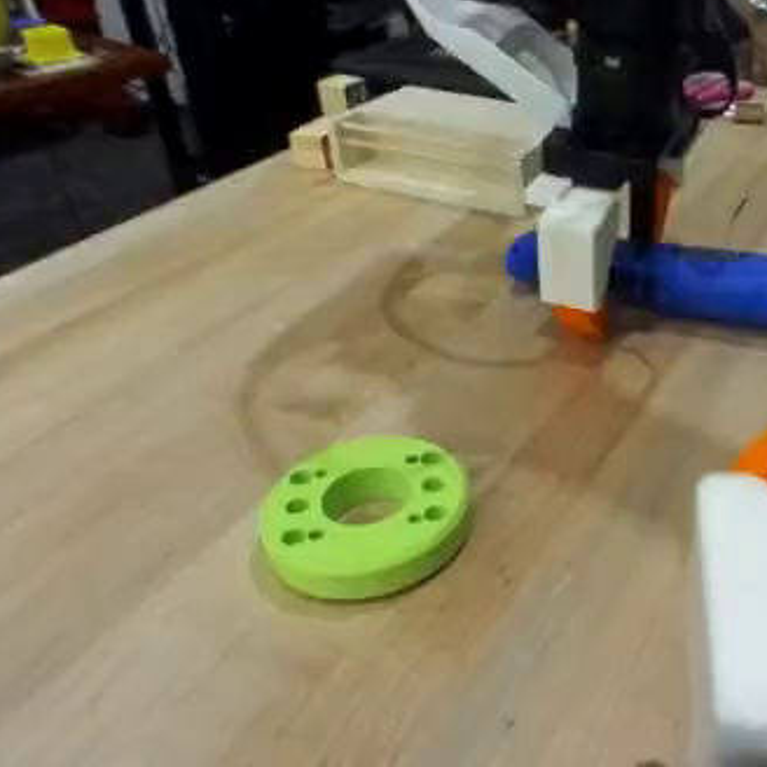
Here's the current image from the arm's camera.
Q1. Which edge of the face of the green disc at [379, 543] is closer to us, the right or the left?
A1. Right

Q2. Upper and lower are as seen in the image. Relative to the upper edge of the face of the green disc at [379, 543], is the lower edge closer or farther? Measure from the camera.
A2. Closer

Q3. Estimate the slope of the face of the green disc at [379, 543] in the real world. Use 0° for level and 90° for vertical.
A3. 0 degrees

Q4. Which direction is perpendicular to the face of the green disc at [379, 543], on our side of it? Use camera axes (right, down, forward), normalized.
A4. (-0.15, -0.81, -0.56)

